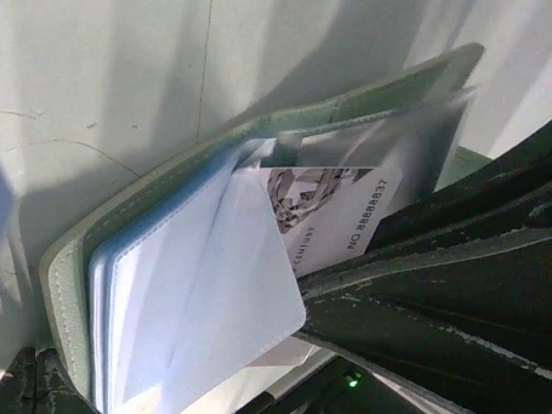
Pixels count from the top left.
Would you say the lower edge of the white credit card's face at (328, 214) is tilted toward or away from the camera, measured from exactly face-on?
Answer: Away.
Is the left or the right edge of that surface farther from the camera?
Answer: Right.
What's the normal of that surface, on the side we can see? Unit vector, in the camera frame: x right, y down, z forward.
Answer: x=0.45, y=0.43, z=-0.78
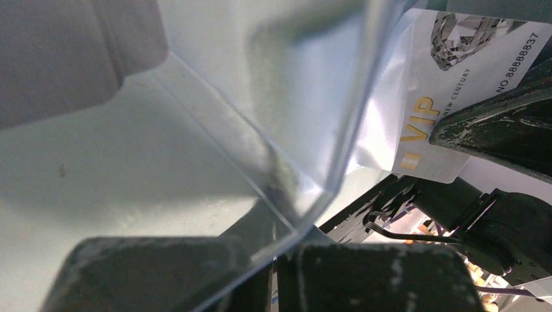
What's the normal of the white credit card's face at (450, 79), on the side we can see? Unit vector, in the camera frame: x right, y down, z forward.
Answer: x=-0.43, y=0.57, z=-0.70
